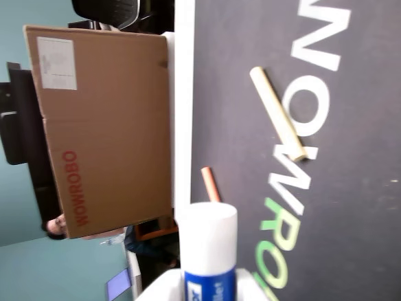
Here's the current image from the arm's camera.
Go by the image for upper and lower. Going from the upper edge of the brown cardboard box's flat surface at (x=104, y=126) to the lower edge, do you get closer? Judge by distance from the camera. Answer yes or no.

no

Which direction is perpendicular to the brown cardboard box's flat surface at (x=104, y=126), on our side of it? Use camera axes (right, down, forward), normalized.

[0.40, 0.29, -0.87]

